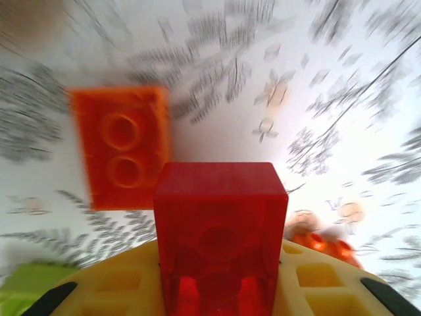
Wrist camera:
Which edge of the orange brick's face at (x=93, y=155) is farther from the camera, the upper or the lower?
the lower edge
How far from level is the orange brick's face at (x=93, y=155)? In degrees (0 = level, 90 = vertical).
5 deg
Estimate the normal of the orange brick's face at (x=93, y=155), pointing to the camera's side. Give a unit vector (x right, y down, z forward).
x=-0.04, y=0.27, z=-0.96
